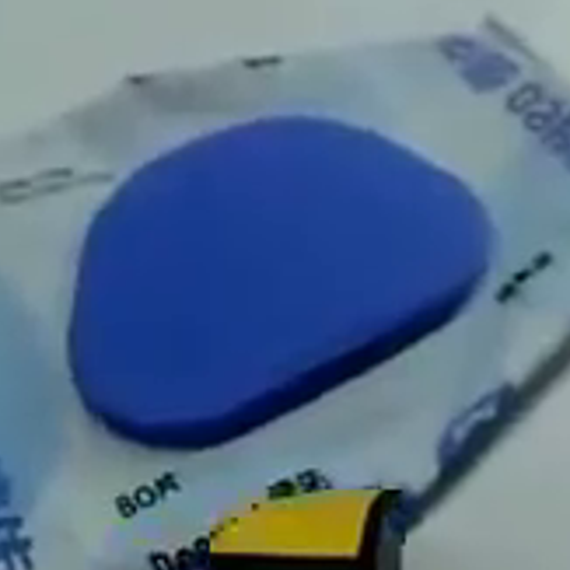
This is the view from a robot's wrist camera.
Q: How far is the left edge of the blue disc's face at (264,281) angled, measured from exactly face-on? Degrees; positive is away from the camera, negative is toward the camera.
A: -1
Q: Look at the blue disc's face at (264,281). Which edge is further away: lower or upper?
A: Upper
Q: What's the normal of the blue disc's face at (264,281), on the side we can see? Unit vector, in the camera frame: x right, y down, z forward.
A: x=0.04, y=-0.53, z=-0.85
